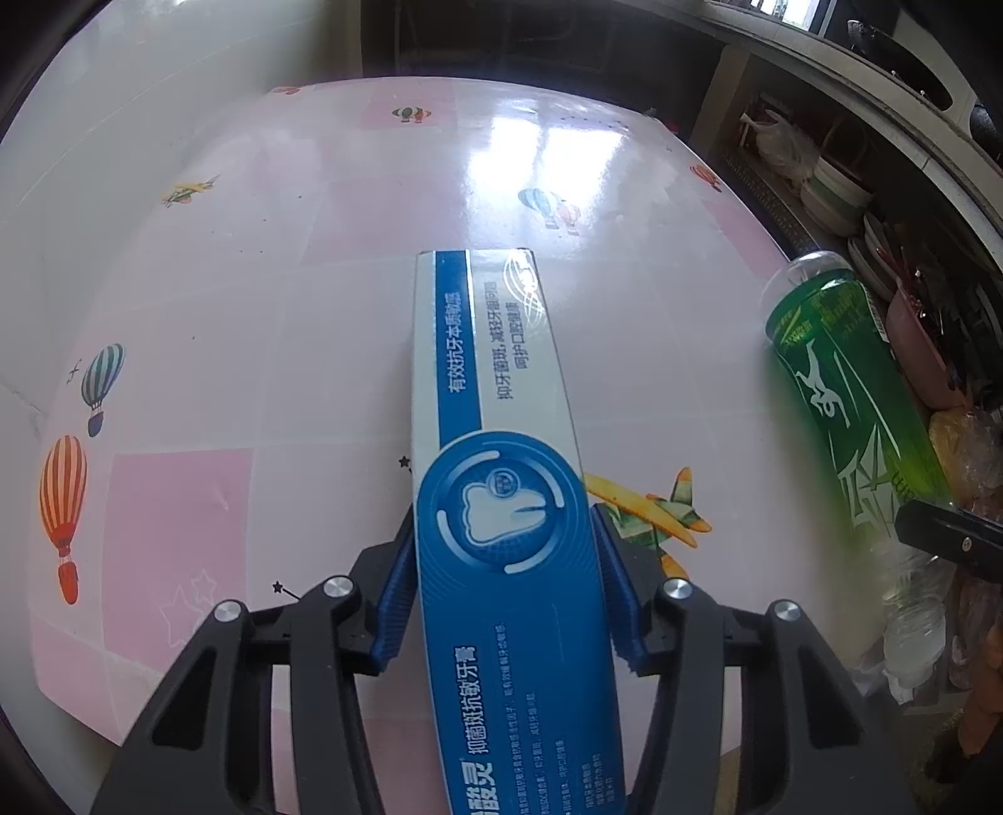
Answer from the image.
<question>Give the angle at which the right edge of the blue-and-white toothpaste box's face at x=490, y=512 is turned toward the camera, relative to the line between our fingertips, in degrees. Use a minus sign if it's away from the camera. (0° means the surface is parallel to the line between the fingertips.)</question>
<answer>-5</answer>
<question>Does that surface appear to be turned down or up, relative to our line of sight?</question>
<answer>up</answer>
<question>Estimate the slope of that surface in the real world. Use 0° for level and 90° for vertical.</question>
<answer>2°</answer>
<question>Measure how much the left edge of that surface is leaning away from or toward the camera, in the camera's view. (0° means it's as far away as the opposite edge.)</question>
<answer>toward by 4°</answer>
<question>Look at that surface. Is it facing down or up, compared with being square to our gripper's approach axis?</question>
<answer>up</answer>
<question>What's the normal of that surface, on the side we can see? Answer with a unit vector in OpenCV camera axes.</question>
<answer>x=0.10, y=-0.50, z=-0.86</answer>
